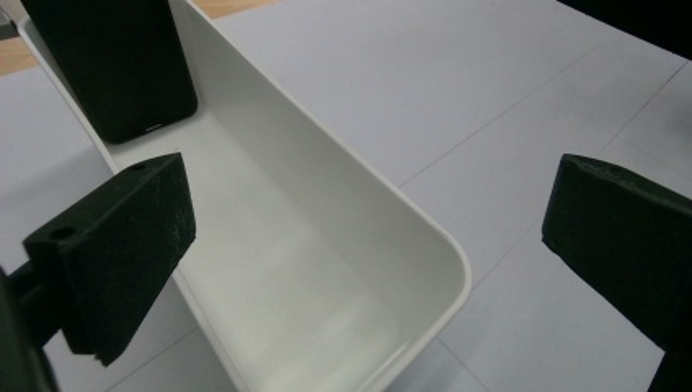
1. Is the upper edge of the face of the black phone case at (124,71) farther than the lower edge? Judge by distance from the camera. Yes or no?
no
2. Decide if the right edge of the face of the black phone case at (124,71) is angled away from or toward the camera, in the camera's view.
away
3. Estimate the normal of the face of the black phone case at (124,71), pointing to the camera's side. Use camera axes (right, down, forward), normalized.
(0.67, 0.56, -0.50)
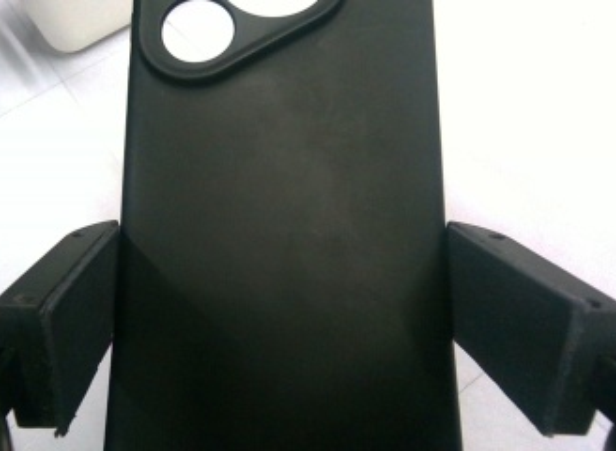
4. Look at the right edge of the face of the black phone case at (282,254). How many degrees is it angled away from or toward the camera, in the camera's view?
5 degrees away
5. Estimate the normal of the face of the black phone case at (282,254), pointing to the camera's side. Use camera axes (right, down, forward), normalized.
(0.15, -0.08, -0.99)
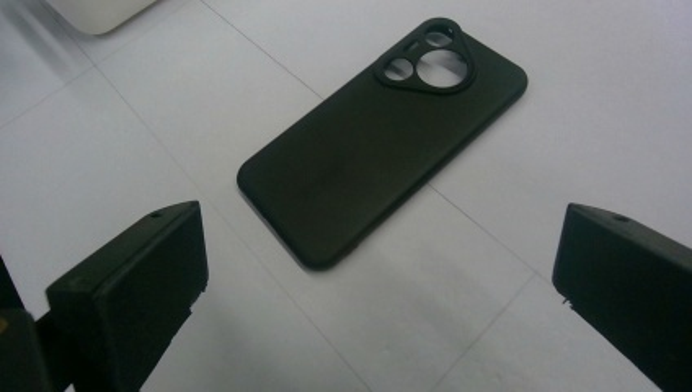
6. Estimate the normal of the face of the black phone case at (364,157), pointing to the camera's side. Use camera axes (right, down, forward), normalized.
(-0.11, -0.39, -0.92)
